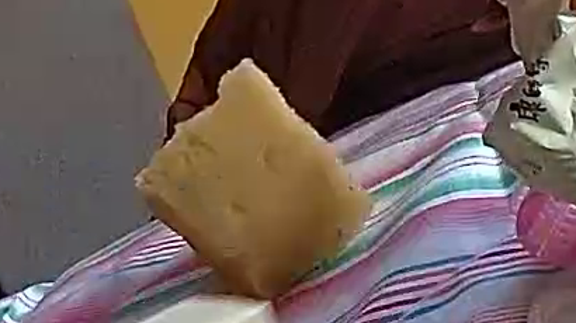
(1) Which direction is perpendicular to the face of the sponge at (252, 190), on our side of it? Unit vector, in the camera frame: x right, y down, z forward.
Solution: [0.44, 0.01, -0.90]
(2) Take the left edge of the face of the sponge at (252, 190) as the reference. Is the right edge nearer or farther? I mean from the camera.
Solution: farther
